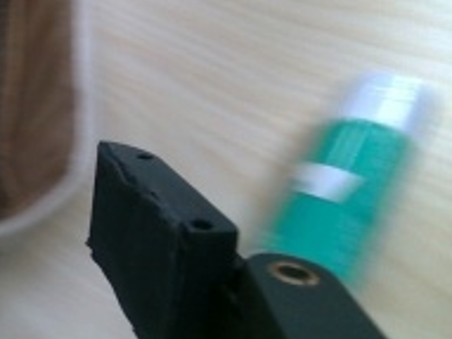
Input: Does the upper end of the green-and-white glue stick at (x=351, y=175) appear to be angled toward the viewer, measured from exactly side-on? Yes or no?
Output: no
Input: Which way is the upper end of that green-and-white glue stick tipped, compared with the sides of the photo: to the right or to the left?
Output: right
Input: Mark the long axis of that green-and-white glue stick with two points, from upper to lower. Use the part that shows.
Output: (x=407, y=76) and (x=301, y=265)
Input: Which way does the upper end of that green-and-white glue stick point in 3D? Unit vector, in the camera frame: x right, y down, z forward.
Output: x=0.41, y=-0.66, z=0.63
